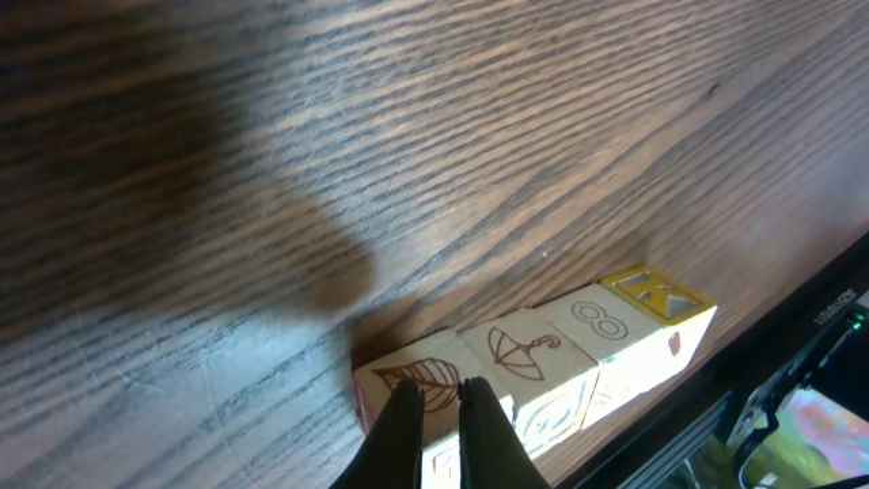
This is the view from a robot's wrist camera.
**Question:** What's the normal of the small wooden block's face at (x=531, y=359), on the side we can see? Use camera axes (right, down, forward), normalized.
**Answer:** [0.12, -0.81, -0.58]

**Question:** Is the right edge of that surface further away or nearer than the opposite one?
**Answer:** Further away.

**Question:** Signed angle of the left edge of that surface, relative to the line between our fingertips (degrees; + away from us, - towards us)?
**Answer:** -6

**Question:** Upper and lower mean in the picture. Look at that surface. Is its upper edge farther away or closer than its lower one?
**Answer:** Farther away.

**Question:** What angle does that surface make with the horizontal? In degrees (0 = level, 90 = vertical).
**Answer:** 84 deg.

